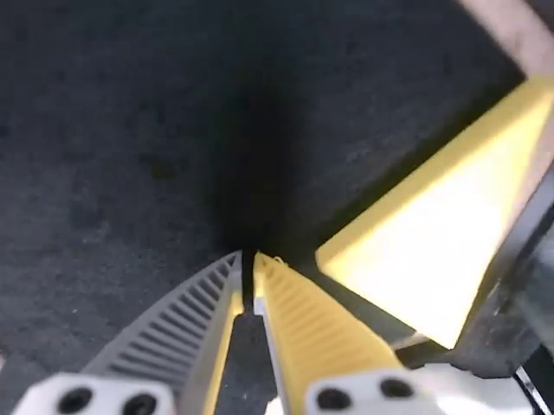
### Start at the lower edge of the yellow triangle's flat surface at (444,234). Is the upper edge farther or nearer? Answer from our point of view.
nearer

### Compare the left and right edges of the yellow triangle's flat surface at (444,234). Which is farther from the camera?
the right edge

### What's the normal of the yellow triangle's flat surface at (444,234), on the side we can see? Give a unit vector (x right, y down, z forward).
(0.12, 0.60, -0.79)

